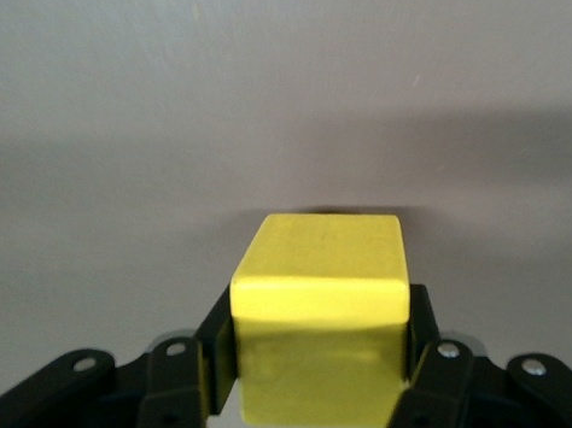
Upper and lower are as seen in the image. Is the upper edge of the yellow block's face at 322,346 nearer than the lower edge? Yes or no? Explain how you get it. Normal (right, down, forward): (-0.20, 0.33, -0.92)
Result: yes
